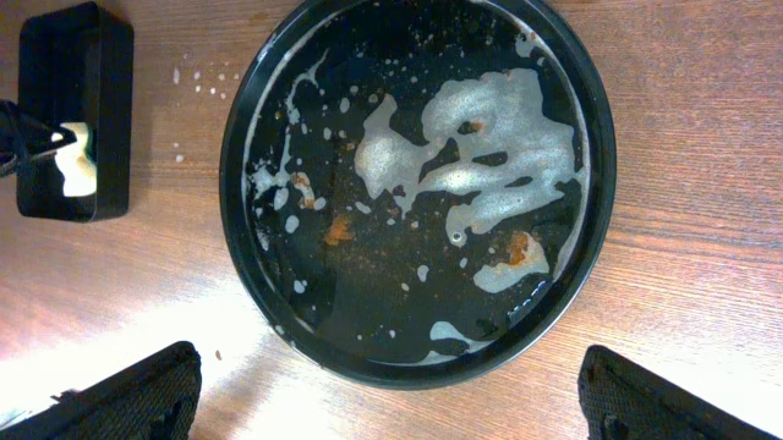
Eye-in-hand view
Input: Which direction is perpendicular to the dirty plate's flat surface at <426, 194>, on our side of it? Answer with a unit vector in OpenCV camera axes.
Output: (-0.42, 0.00, -0.91)
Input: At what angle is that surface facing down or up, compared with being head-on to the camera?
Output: 3° up
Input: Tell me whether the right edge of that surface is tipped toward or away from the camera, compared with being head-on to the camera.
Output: toward the camera
